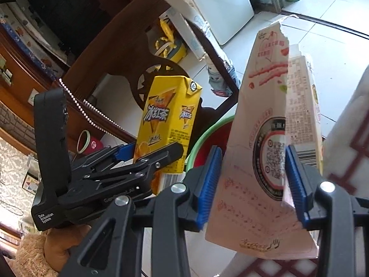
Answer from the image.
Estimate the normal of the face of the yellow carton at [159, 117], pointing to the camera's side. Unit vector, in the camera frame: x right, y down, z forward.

(-0.65, -0.12, -0.75)

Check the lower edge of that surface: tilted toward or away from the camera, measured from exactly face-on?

Toward the camera.

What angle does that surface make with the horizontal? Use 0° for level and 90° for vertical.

15 degrees.

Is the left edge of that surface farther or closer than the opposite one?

Farther.

